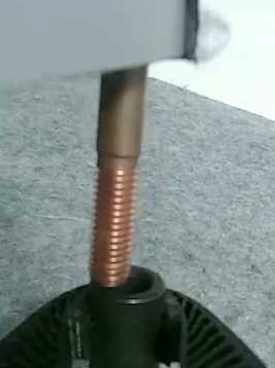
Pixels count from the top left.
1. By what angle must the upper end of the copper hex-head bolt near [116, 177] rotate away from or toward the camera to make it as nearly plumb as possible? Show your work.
Ends: upper [124, 64]; lower [109, 286]
Axis, lower to upper (right, down, forward): x=0.08, y=-0.95, z=-0.30
Up: x=0.13, y=-0.79, z=-0.59
Result: Turn it 19° toward the camera
